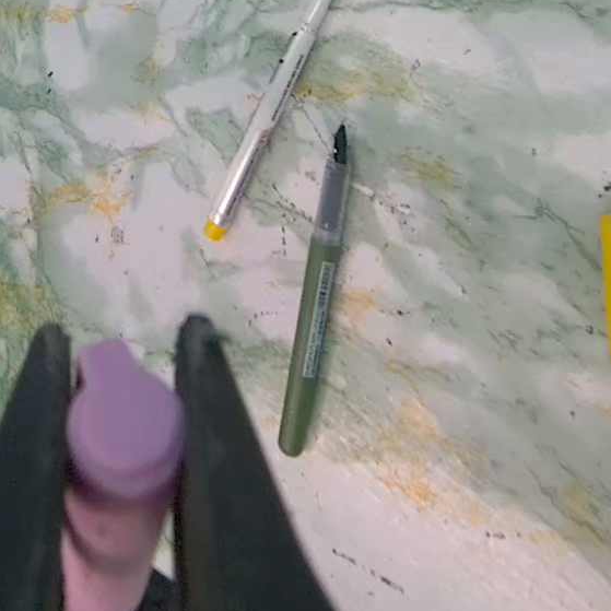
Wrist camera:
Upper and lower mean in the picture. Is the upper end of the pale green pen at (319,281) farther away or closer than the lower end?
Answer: closer
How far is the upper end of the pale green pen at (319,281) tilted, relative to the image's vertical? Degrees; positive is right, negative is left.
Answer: 9
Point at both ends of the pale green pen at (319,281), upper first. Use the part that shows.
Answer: (344,127) and (290,456)
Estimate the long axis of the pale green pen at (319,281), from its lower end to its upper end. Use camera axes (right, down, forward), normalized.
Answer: (0.23, -0.94, -0.24)
